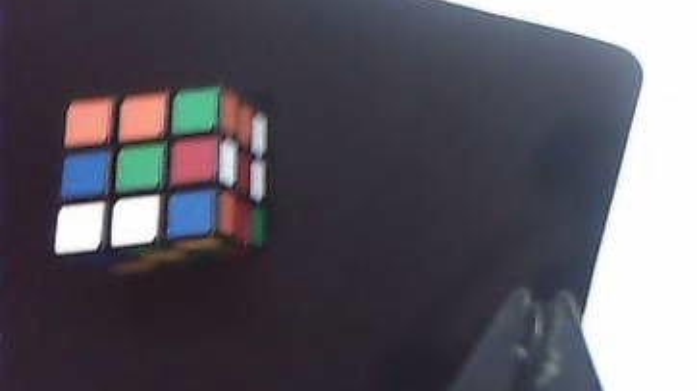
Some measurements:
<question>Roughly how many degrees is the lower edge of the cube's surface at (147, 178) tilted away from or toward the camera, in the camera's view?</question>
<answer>Toward the camera by 10 deg</answer>
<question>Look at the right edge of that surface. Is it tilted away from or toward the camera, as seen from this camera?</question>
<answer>Toward the camera</answer>
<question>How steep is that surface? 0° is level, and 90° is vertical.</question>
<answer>1 deg</answer>
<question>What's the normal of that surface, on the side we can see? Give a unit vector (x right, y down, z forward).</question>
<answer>[-0.21, -0.12, -0.97]</answer>
